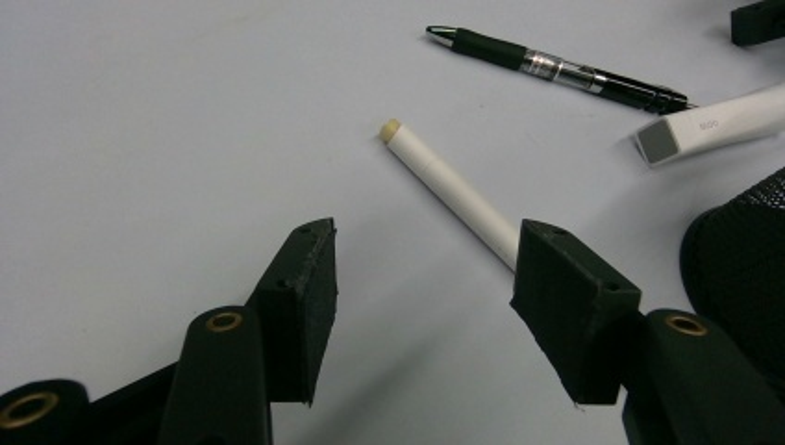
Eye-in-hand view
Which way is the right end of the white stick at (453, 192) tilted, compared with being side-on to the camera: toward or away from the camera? Toward
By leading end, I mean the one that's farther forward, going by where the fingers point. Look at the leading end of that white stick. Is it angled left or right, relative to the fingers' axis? Left
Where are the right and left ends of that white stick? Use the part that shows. (525, 260) and (383, 125)
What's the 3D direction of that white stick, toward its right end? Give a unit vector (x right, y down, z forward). (0.67, 0.69, -0.26)
